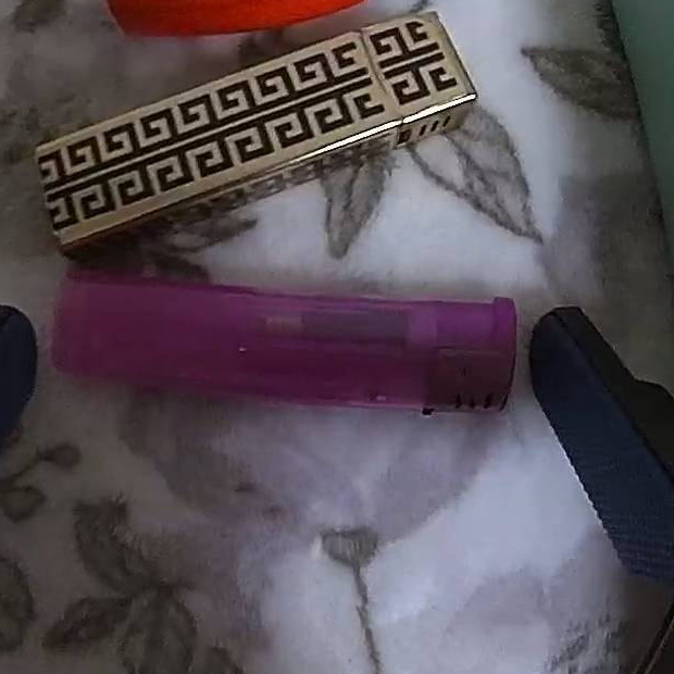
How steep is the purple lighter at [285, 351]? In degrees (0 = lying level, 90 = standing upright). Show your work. Ends: right [519, 359]; left [53, 324]
Axis, left to right (right, down, forward): x=1.00, y=0.06, z=0.00
Up: x=0.01, y=-0.05, z=-1.00
Result: 1°.
